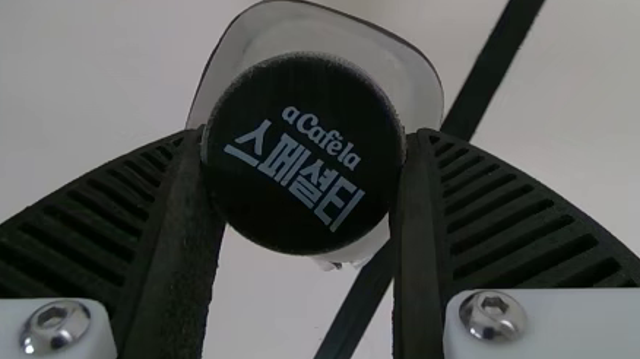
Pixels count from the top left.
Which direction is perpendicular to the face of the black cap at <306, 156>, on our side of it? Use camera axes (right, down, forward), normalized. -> x=-0.06, y=0.20, z=-0.98
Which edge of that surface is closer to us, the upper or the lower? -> Upper.
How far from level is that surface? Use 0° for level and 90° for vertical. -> 8 degrees.
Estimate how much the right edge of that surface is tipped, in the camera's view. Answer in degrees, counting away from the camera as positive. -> -5
